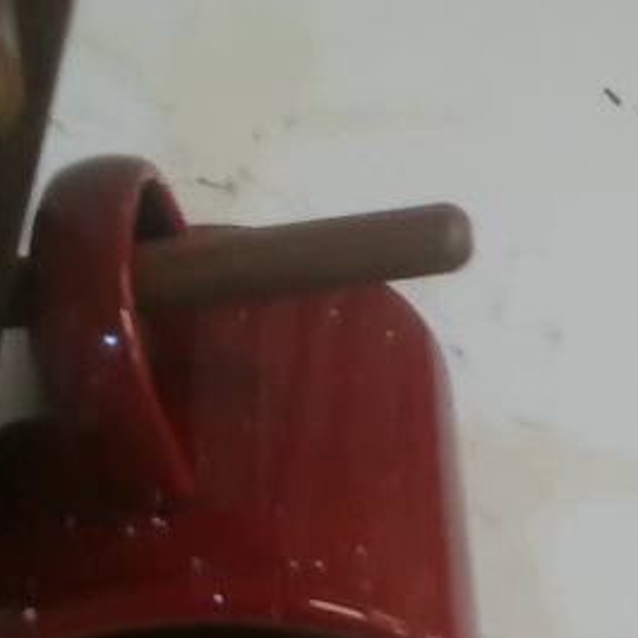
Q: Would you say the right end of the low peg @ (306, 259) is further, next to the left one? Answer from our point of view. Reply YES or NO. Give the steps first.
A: Ends: right (473, 235); left (135, 283)
Axis, left to right (right, down, forward): (0.96, -0.13, -0.26)
Result: NO
